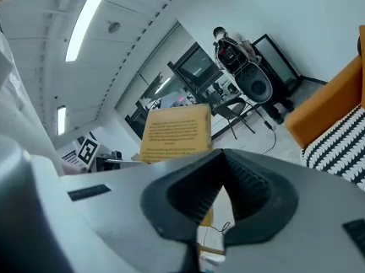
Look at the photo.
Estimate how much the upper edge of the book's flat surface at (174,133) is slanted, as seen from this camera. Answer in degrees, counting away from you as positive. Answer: 19
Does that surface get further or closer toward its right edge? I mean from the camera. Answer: closer
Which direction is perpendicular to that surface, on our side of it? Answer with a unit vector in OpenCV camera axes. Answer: (-0.38, -0.27, -0.88)
